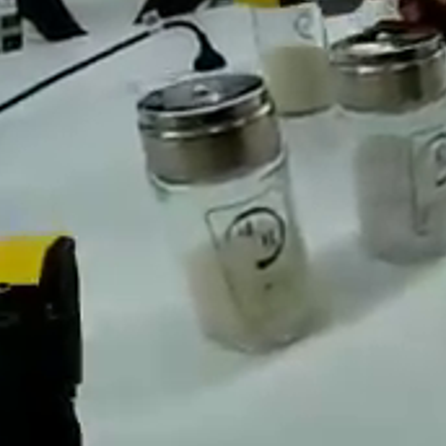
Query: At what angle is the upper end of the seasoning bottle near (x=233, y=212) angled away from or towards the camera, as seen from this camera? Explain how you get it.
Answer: Ends: upper (x=204, y=73); lower (x=271, y=347)
Axis, lower to upper (right, down, forward): [-0.21, -0.88, -0.43]
Result: 26° towards the camera
